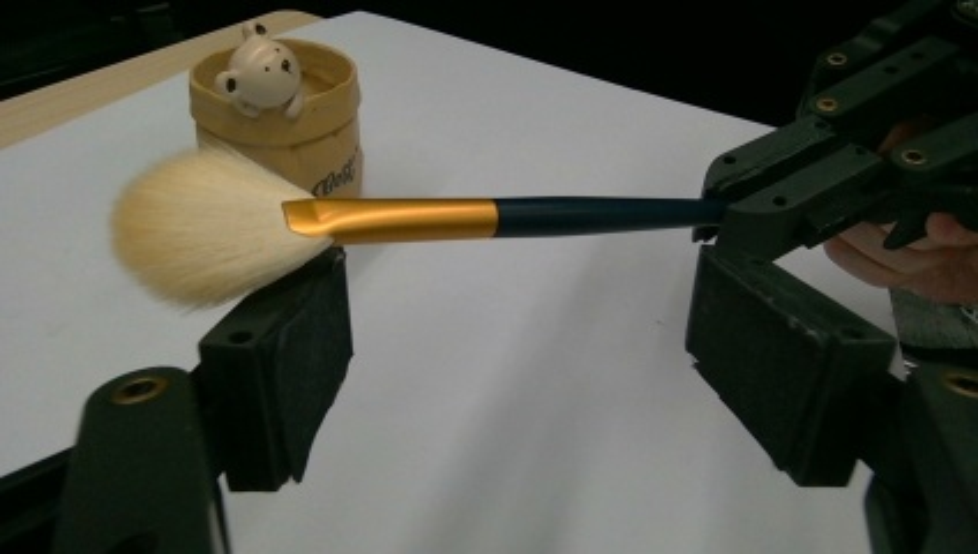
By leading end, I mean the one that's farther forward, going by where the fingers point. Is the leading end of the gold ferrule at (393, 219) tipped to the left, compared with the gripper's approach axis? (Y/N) N
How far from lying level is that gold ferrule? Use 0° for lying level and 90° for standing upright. 10 degrees
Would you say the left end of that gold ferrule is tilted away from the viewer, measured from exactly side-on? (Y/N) N
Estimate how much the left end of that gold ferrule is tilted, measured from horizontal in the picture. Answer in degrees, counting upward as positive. -1
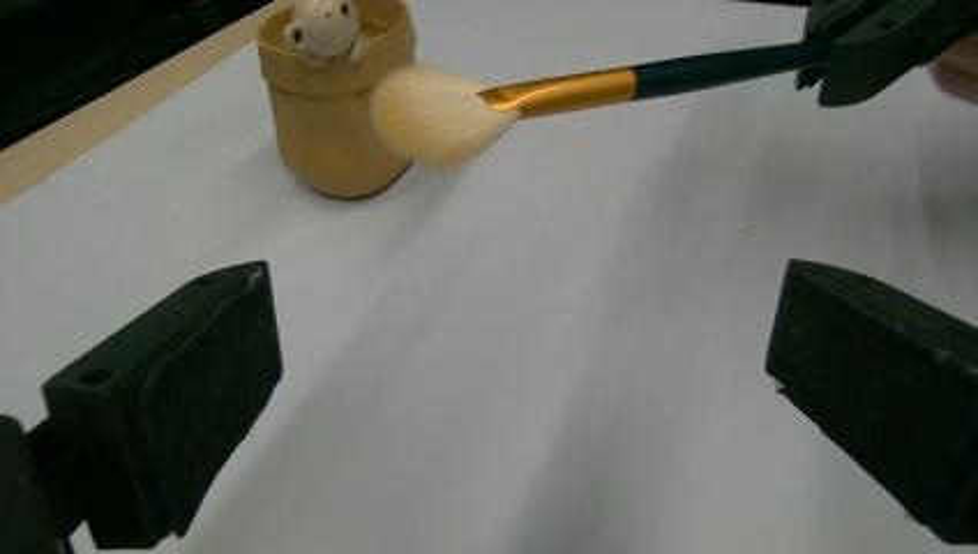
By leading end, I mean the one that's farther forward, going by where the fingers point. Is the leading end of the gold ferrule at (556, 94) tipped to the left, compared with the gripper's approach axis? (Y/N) N
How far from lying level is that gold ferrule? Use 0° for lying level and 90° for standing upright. 9 degrees
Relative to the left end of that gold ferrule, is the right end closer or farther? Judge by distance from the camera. farther
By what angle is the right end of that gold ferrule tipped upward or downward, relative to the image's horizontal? 7 degrees up
